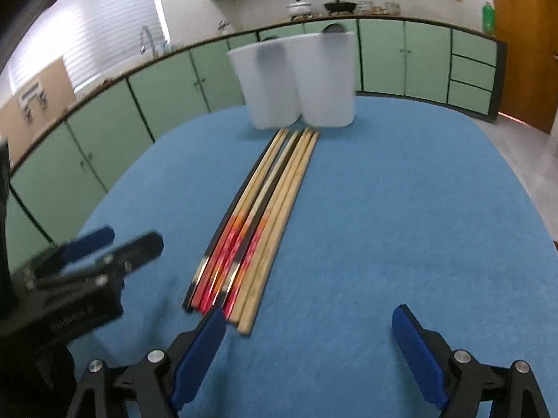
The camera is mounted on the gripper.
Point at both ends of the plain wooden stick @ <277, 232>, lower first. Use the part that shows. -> <242, 334> and <317, 131>
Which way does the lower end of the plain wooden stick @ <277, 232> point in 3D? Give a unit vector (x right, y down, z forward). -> x=-0.28, y=0.70, z=-0.65
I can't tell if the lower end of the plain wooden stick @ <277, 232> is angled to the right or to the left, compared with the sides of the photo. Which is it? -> left
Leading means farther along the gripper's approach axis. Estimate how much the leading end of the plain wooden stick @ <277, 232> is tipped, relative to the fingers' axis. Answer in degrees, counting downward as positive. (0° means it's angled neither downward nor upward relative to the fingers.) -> -40
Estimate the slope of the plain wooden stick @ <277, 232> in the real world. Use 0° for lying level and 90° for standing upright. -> 1°
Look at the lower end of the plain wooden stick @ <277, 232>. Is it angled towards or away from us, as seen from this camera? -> towards
